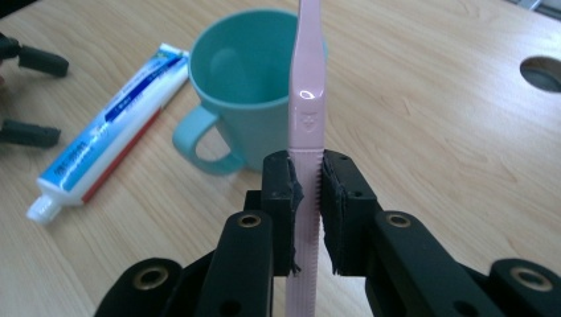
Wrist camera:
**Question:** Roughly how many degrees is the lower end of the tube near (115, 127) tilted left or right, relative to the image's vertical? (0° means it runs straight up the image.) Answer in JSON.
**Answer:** {"direction": "left", "degrees": 40}

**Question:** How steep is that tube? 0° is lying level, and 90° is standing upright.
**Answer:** 4 degrees

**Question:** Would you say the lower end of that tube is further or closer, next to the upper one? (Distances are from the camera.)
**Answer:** closer

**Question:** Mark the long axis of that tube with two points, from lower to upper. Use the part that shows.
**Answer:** (37, 222) and (182, 48)

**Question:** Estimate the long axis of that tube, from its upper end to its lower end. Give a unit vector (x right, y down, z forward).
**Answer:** x=-0.35, y=0.80, z=-0.48

